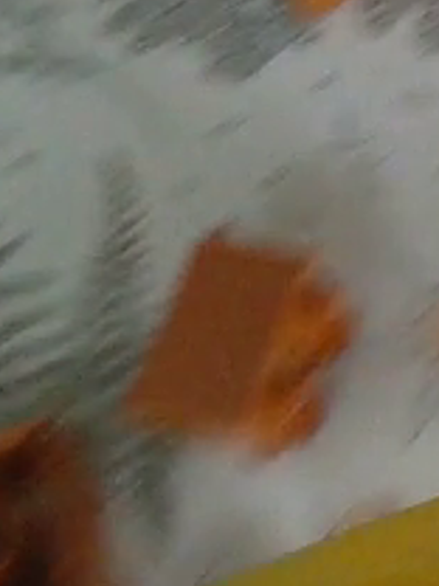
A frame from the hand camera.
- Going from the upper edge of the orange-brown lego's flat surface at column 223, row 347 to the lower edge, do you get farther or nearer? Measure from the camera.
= Nearer.
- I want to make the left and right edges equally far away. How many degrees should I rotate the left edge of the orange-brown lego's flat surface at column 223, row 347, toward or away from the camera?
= Turn it toward the camera by 14°.
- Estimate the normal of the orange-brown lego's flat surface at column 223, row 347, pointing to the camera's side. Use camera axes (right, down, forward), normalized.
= x=-0.24, y=-0.27, z=-0.93
